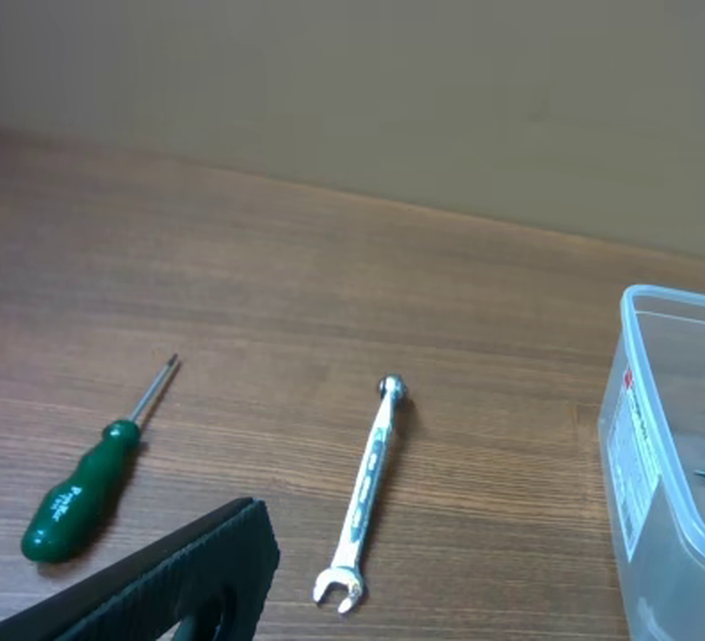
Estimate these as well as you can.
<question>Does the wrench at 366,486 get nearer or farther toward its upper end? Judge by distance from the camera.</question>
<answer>farther</answer>
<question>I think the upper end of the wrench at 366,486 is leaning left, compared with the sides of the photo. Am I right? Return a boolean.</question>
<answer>false</answer>
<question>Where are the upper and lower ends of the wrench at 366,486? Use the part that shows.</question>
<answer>396,374 and 332,612</answer>
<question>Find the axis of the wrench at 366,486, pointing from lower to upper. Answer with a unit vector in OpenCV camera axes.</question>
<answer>[0.23, -0.61, 0.76]</answer>
